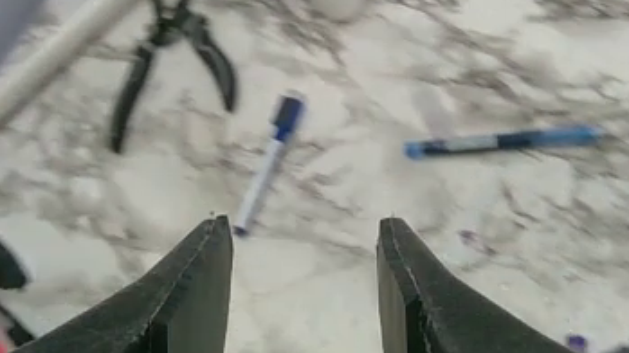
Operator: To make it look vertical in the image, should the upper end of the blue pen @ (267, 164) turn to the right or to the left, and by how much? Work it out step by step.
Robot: Ends: upper (297, 95); lower (237, 234)
Result: turn it to the left by 23 degrees
